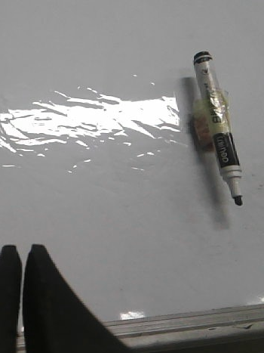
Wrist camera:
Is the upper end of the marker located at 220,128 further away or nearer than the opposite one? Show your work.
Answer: Ends: upper 202,51; lower 238,205
Axis, lower to upper (right, down, forward): (-0.12, -0.94, 0.31)
Result: Further away.
